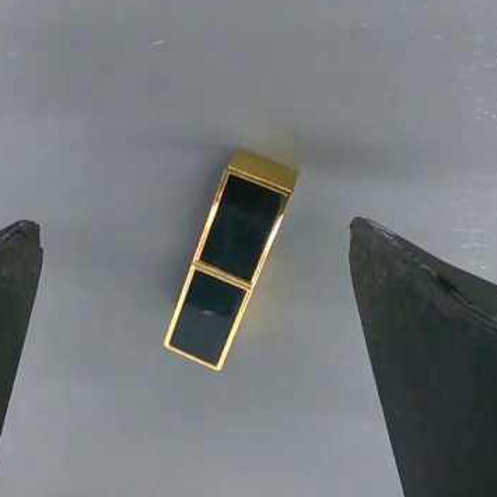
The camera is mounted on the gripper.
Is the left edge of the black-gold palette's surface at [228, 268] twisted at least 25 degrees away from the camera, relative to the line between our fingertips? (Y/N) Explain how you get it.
Normal (right, down, forward): [-0.17, 0.44, -0.88]
Line between the fingertips: [1.00, -0.01, 0.08]
Result: N
